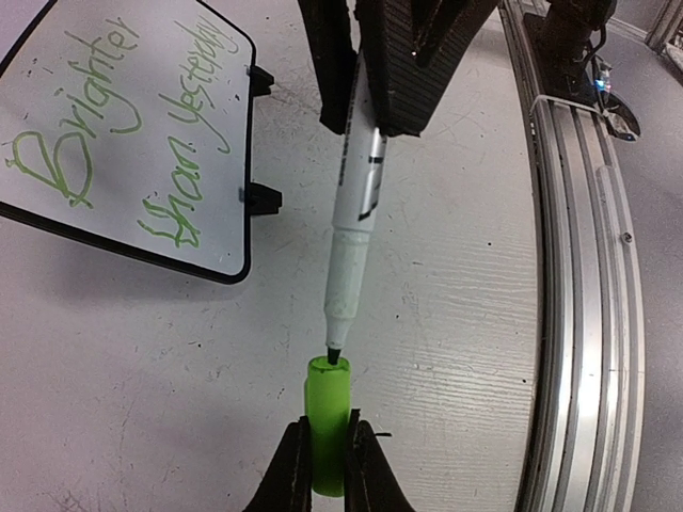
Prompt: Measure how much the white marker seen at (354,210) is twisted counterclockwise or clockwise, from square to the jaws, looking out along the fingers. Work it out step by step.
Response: Ends: upper (370,57); lower (335,363)
Axis, lower to upper (right, down, forward): (0.11, -0.98, -0.16)
Fingers: (-0.02, -0.45, 0.89)
Result: Clockwise by 7°

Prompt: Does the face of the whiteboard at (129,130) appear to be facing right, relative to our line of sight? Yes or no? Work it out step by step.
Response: Normal (right, down, forward): (0.81, -0.31, -0.50)
Result: Yes

